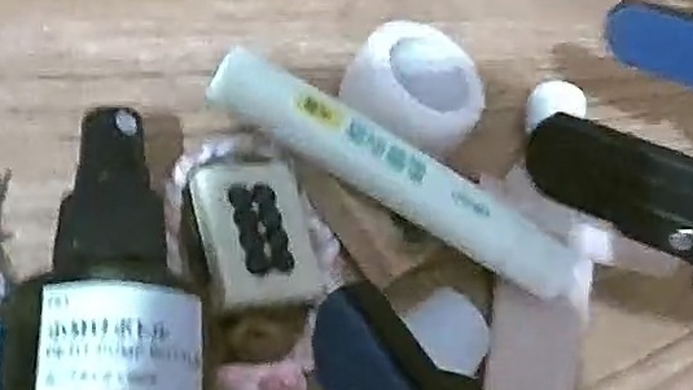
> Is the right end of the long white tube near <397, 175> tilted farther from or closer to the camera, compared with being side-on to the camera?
farther
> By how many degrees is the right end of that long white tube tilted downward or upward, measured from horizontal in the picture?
32 deg down
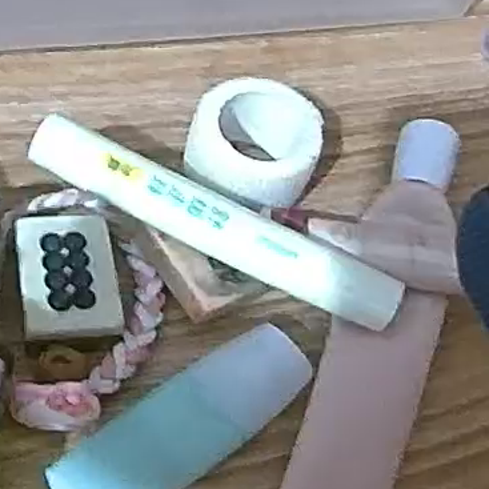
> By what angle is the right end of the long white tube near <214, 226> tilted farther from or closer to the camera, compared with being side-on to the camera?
2 deg closer
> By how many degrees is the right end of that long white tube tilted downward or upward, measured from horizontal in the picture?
26 deg down
